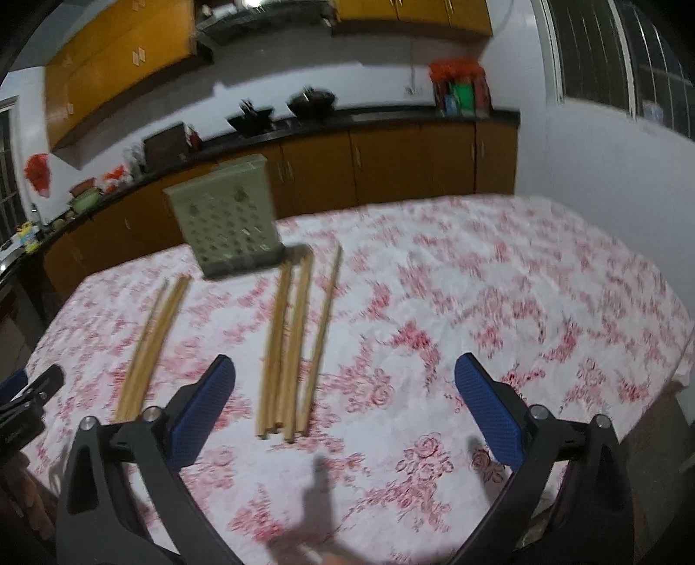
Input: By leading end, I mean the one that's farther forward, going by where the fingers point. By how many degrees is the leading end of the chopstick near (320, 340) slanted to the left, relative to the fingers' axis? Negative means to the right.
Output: -5
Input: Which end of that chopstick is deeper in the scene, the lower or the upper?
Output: Upper
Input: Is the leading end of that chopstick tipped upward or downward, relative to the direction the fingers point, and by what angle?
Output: 21 degrees up
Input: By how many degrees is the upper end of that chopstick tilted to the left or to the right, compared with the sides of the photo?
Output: 12 degrees right
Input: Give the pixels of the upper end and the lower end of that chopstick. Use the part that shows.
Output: (340, 245) and (301, 434)
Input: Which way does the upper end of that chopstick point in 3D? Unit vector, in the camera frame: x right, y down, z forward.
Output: x=0.08, y=-0.58, z=0.81
